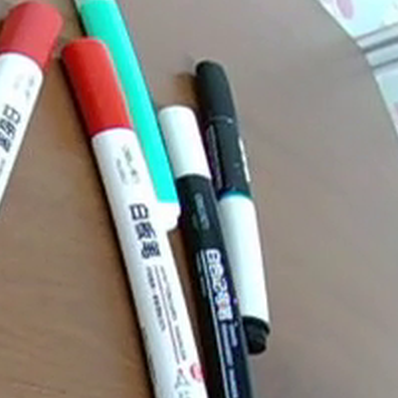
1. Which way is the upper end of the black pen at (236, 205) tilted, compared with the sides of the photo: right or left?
Left.
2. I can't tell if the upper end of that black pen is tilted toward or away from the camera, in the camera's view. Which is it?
Away.
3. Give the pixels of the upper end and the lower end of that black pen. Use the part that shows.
(204, 62) and (258, 353)
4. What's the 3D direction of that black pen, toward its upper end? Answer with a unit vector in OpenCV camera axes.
(-0.08, -0.80, 0.60)
